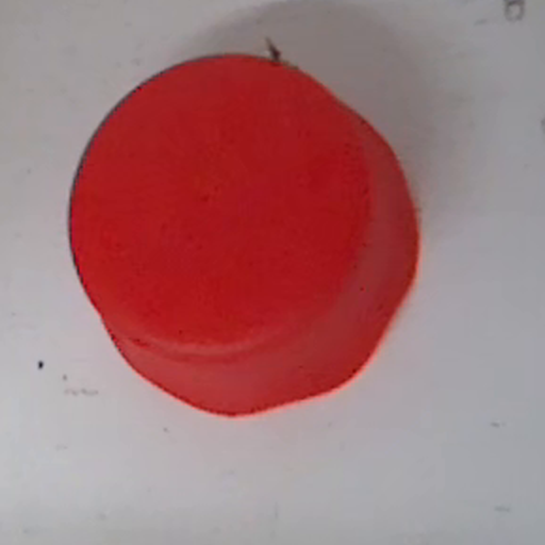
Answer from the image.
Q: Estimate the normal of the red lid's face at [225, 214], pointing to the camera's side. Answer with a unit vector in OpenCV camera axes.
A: [-0.20, -0.27, -0.94]
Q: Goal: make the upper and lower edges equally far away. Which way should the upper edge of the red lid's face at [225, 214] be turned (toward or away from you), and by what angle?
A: Turn it toward me by 18 degrees.
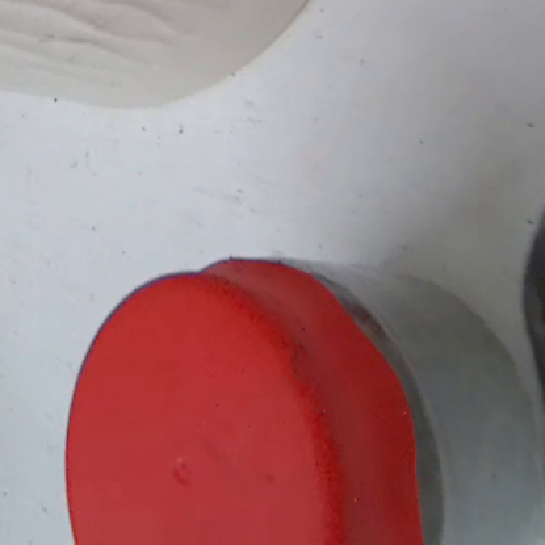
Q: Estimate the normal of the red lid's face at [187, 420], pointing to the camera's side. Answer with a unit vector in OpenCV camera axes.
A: [-0.46, -0.01, -0.89]
